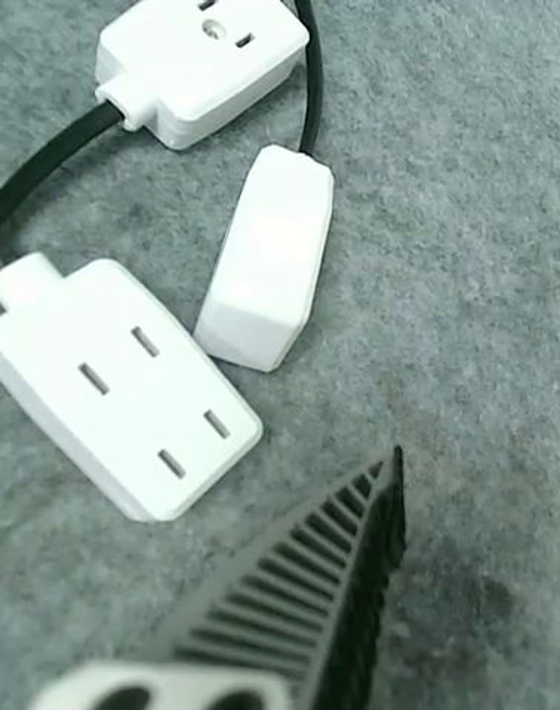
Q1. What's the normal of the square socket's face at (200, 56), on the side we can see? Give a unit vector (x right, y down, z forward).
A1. (0.32, -0.21, -0.92)

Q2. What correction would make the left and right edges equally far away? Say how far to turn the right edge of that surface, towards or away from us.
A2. turn it towards us by 18°

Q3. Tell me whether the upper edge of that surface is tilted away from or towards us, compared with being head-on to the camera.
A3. away from us

